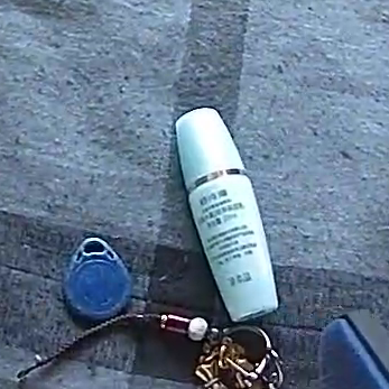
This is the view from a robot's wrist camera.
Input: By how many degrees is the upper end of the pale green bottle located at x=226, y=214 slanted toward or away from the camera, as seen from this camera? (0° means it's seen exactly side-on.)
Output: away by 17°
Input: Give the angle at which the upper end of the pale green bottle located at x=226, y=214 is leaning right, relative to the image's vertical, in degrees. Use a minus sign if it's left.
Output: -19
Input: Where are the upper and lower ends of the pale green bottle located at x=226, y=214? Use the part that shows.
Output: x=190, y=110 and x=259, y=318
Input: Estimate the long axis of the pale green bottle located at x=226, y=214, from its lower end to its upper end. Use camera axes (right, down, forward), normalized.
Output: [-0.30, -0.90, 0.32]
